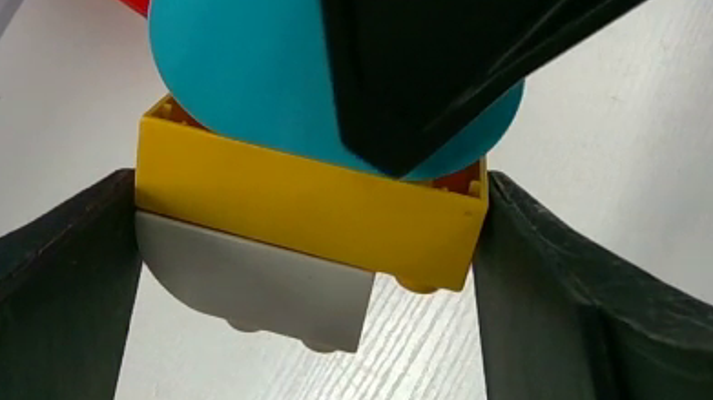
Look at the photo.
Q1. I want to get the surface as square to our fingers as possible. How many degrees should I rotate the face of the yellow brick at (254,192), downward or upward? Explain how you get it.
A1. Normal (right, down, forward): [-0.17, 0.46, -0.87]
Fingers: [-0.02, -0.85, 0.53]
Result: turn it downward by 30 deg

